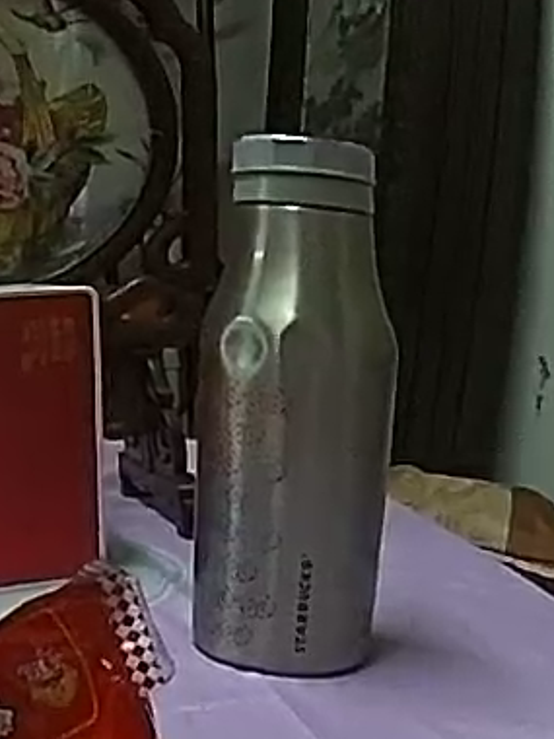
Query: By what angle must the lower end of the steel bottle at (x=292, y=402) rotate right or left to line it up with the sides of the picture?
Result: Turn it 2 deg right.
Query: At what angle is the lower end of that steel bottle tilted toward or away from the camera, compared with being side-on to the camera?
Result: 0 deg.
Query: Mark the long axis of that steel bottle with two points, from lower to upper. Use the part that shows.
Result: (x=277, y=676) and (x=298, y=134)
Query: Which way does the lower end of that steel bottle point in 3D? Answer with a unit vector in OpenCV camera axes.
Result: x=-0.06, y=1.00, z=-0.03
